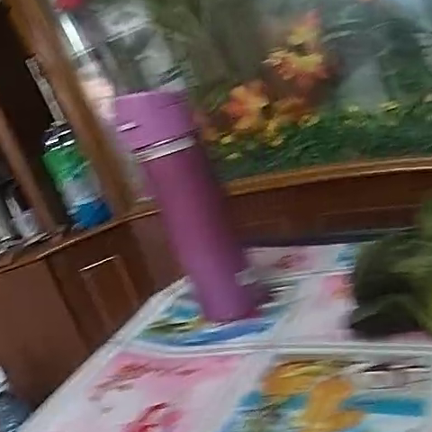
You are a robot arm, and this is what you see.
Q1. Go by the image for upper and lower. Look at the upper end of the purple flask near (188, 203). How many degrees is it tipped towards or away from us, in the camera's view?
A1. Towards us by 10°

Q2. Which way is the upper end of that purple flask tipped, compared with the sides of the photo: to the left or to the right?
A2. To the left

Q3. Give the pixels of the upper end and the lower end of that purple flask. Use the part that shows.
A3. (136, 90) and (234, 322)

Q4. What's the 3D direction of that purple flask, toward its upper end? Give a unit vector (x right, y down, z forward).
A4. x=-0.33, y=-0.92, z=-0.20

